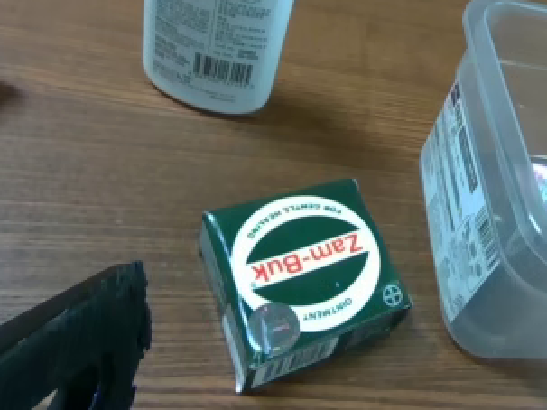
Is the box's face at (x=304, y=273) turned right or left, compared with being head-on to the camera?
right
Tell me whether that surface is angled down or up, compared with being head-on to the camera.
up
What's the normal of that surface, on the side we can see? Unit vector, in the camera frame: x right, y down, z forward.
[0.09, -0.49, -0.87]
